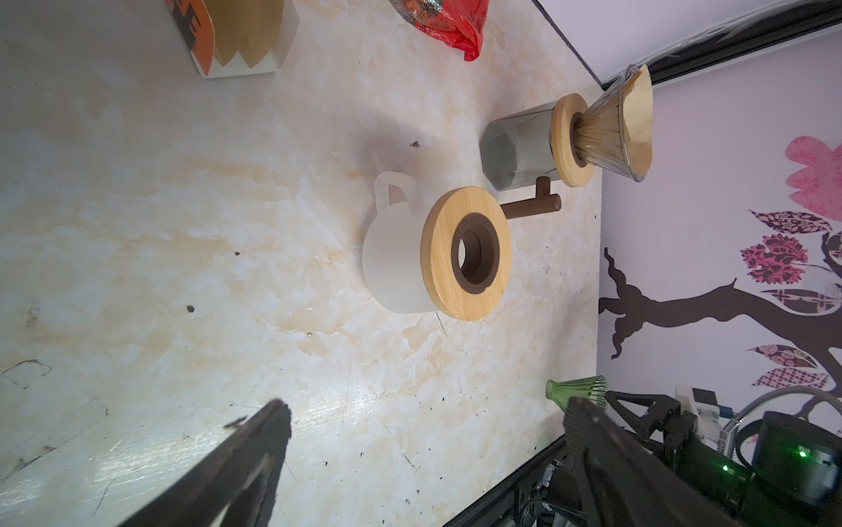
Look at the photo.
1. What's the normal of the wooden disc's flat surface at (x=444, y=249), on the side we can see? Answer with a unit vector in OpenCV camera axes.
x=0.65, y=0.04, z=-0.76
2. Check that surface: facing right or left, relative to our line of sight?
Right.
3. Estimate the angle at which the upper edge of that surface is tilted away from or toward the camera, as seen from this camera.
0°.
